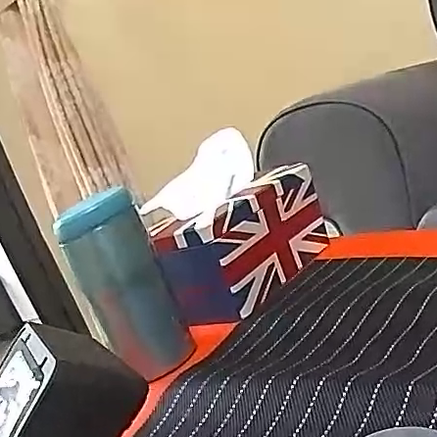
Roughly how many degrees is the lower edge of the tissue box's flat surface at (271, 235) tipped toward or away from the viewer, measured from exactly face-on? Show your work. Normal (right, down, forward): [0.74, -0.13, -0.66]
Result: 8° toward the viewer
